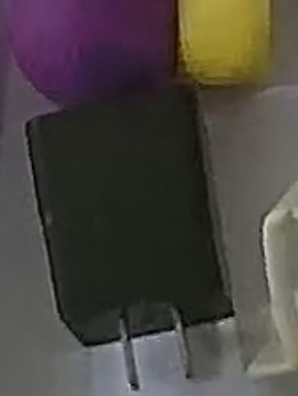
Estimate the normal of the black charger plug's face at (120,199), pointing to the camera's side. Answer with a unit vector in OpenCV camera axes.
[-0.16, -0.36, -0.92]
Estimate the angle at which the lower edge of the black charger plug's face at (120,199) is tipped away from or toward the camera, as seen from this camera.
22° toward.
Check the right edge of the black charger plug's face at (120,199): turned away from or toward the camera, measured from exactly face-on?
Toward.
